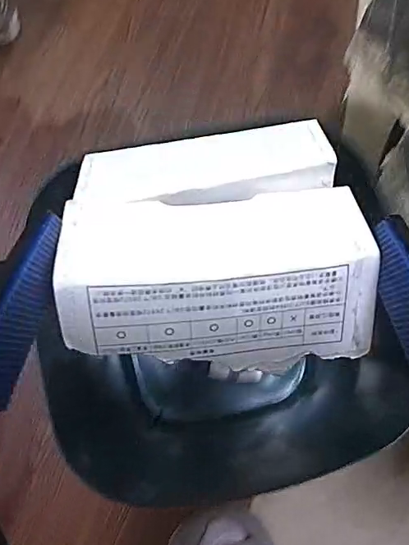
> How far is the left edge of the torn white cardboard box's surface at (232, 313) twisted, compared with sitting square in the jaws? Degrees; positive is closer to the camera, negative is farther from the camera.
6
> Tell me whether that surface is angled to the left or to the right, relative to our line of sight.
To the right
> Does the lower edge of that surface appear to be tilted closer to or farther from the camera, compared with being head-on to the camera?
Farther from the camera
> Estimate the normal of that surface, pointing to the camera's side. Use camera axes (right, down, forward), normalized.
(0.09, 0.48, -0.87)
